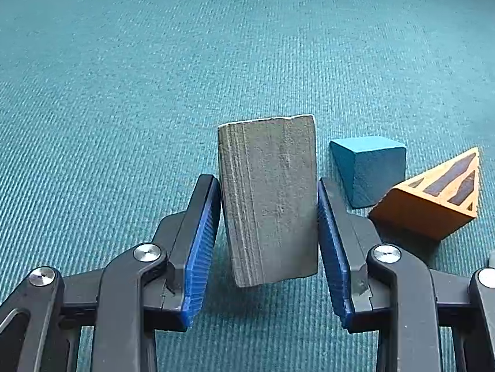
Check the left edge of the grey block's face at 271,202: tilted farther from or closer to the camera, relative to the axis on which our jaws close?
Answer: closer to the camera
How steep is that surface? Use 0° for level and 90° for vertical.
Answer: 46°
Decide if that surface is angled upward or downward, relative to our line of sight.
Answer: downward
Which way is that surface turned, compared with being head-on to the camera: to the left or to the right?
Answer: to the right
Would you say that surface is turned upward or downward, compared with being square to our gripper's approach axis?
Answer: upward
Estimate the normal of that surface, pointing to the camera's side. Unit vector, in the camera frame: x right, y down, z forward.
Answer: (0.12, 0.33, -0.94)
